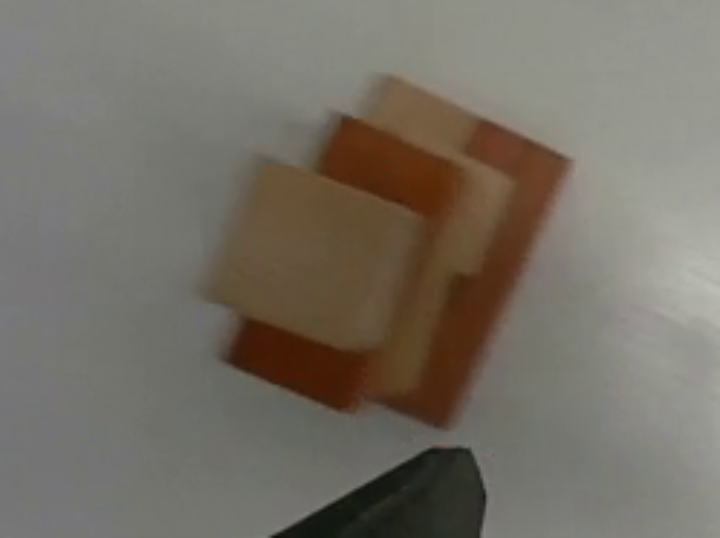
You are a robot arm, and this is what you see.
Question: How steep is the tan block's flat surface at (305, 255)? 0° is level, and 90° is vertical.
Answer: 3 degrees

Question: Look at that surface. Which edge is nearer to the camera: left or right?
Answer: The right edge

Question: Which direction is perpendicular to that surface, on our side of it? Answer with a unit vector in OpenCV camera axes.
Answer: (-0.13, -0.02, -0.99)

